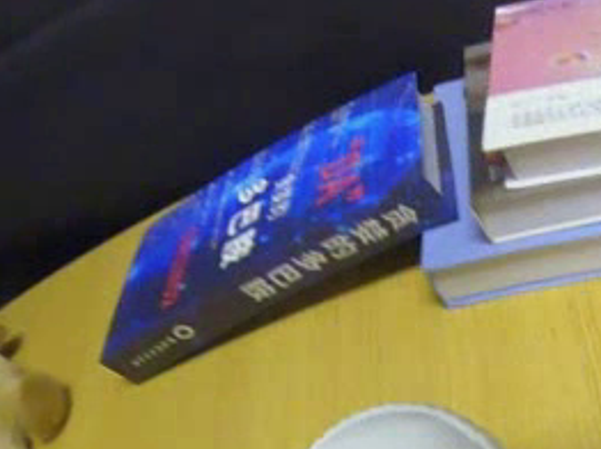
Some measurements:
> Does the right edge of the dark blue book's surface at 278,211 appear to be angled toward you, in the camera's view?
Yes
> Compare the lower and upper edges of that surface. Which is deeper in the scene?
Upper
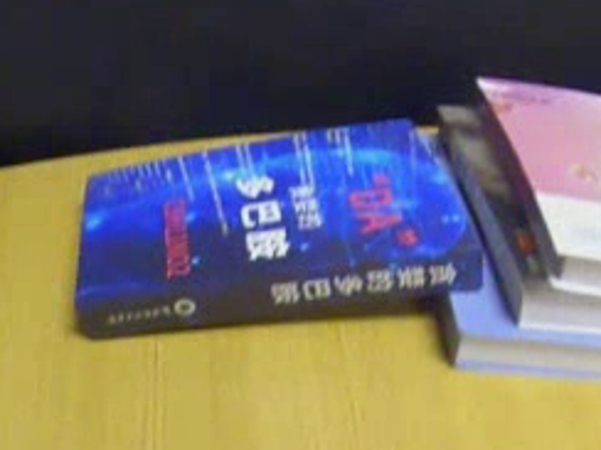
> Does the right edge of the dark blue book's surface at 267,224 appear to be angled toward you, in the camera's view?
Yes
